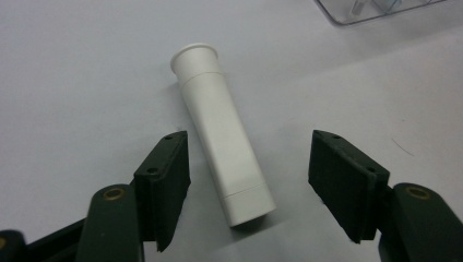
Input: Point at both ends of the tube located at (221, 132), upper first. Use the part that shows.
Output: (190, 44) and (252, 219)
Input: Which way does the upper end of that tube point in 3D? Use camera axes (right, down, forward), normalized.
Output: [-0.33, -0.88, 0.34]
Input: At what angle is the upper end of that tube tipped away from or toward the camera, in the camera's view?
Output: 23° away from the camera
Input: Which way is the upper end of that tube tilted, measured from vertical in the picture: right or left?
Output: Left
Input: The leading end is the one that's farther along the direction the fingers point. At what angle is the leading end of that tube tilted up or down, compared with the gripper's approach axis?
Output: 52° up
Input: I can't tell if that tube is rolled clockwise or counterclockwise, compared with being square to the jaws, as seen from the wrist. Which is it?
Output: Counterclockwise
